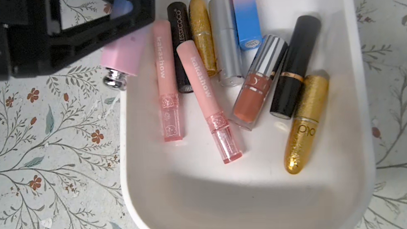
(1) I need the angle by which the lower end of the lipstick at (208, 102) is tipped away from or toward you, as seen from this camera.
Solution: 9 degrees toward
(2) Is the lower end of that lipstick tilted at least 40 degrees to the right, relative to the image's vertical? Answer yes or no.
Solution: No
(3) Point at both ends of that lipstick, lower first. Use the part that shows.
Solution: (232, 161) and (184, 42)
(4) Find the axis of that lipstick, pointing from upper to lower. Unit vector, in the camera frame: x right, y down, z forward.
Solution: x=0.39, y=0.91, z=-0.13
